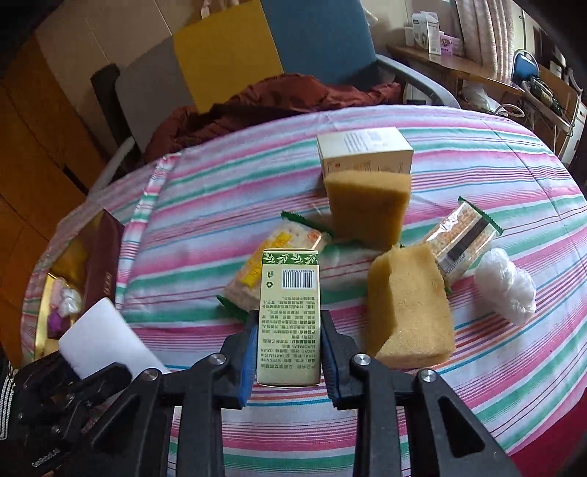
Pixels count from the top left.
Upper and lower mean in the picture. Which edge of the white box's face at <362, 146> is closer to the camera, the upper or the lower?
The lower edge
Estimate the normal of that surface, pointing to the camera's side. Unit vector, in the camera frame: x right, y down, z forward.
x=-0.21, y=-0.54, z=-0.82
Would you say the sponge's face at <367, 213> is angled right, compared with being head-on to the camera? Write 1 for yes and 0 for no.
0
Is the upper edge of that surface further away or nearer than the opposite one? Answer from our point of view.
Nearer
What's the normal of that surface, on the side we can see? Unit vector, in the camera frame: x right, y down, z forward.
x=-0.48, y=0.60, z=-0.64
